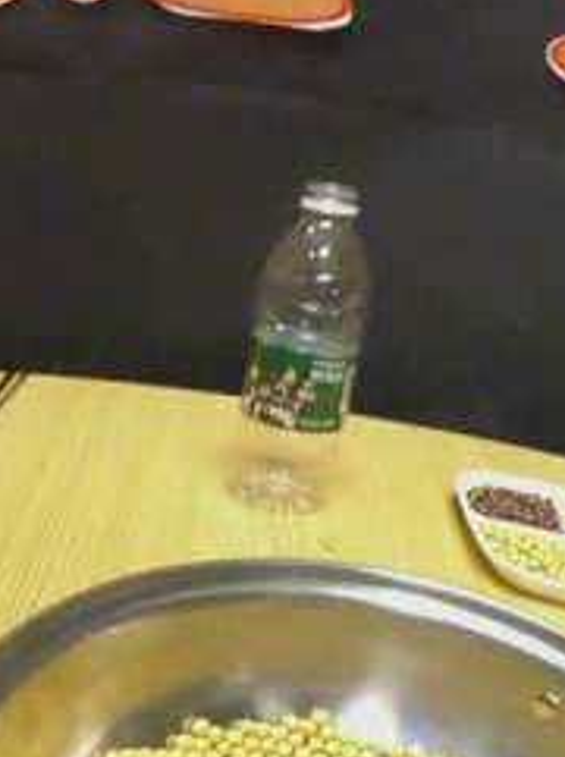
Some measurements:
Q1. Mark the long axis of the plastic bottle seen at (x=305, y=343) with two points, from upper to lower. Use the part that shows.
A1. (x=334, y=182) and (x=270, y=507)

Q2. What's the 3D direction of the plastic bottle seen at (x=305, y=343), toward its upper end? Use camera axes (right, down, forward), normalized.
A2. x=0.18, y=-0.97, z=-0.15

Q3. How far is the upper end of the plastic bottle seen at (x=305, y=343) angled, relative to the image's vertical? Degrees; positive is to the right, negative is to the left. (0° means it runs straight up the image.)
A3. 11

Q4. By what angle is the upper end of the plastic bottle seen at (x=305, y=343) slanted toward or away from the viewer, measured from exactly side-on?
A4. 7 degrees toward the viewer

